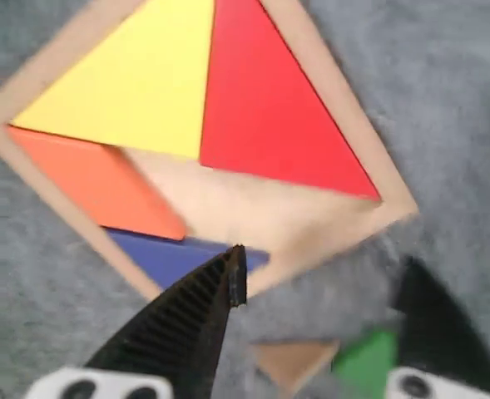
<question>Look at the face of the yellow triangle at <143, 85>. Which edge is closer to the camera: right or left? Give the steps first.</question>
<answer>Normal (right, down, forward): (-0.12, 0.44, -0.89)
Result: The right edge.</answer>
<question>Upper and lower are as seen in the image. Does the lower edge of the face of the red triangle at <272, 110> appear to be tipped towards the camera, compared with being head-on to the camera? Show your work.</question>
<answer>Normal (right, down, forward): (-0.11, 0.43, -0.89)
Result: Nope.</answer>
